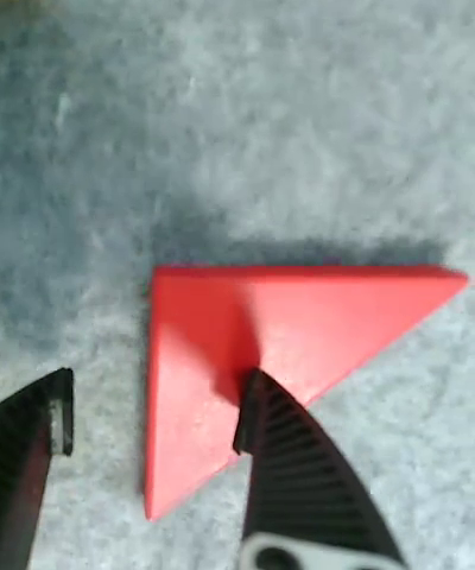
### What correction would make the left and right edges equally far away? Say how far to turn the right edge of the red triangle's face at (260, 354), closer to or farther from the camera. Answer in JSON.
{"turn": "closer", "degrees": 17}

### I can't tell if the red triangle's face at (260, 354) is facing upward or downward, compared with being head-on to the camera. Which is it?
down

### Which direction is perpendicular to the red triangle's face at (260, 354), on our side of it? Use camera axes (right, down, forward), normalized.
(0.23, 0.37, -0.90)

